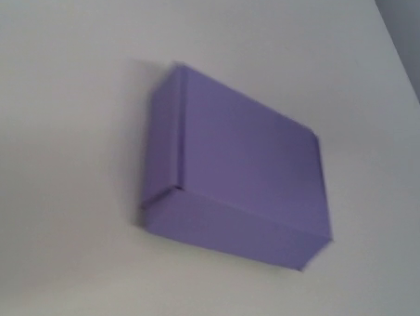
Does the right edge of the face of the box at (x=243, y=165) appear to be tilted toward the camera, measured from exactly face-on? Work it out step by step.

Normal (right, down, forward): (0.60, -0.43, -0.67)
Result: no

